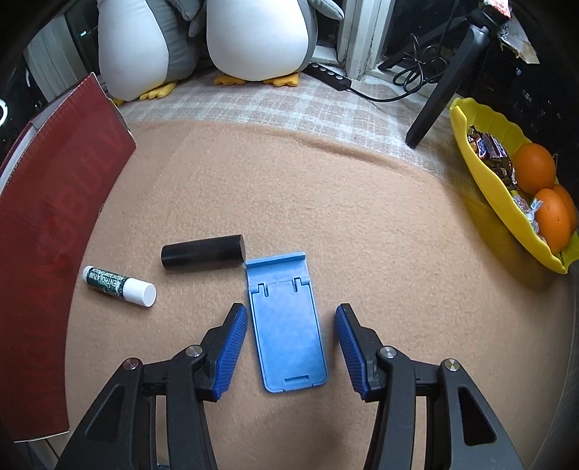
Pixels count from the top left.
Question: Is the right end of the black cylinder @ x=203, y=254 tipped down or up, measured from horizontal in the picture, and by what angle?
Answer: 9 deg up

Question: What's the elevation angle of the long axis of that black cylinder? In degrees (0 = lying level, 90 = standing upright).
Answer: 2 deg

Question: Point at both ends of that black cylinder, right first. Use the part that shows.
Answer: x=245, y=248 and x=161, y=261

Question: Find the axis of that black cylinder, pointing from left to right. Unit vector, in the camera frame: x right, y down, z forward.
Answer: [0.99, -0.14, 0.04]

